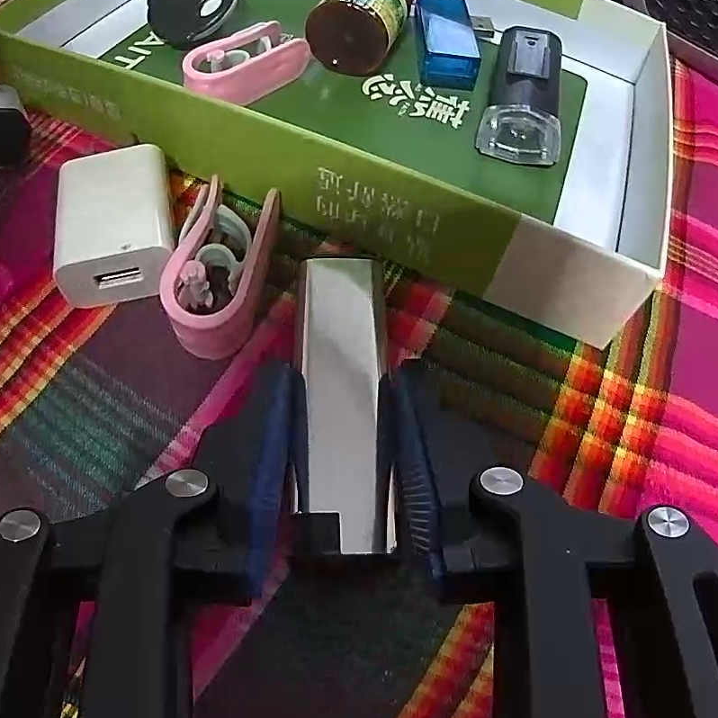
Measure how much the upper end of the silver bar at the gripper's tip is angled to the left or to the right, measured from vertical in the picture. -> 1° left.
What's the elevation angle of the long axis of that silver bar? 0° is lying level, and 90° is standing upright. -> 8°.
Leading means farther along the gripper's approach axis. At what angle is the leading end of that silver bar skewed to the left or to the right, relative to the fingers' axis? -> 0°.
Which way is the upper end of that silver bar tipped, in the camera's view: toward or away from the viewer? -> Away.
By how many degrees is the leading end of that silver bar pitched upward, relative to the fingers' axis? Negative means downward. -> 29
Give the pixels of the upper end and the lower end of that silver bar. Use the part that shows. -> (x=340, y=257) and (x=346, y=558)
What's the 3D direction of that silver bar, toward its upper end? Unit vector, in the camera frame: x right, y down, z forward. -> x=-0.03, y=-0.83, z=0.55
